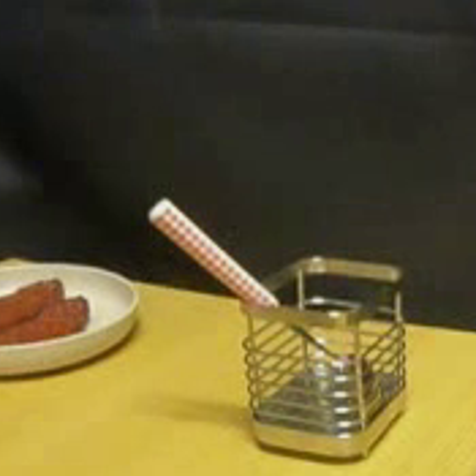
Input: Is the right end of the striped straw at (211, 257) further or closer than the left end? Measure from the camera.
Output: Further.
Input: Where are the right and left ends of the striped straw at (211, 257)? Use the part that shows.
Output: (271, 308) and (153, 205)
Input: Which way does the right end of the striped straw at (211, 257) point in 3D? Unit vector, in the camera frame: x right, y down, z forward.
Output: (0.68, 0.67, 0.28)
